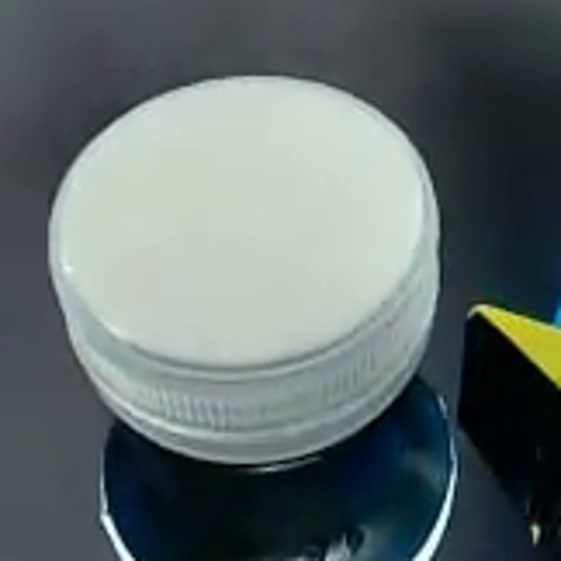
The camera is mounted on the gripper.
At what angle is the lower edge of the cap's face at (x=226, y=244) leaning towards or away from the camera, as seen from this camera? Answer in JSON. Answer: {"direction": "towards", "degrees": 33}
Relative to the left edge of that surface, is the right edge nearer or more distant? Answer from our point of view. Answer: nearer
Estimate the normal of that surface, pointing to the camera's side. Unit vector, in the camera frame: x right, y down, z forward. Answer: x=-0.07, y=-0.49, z=-0.87
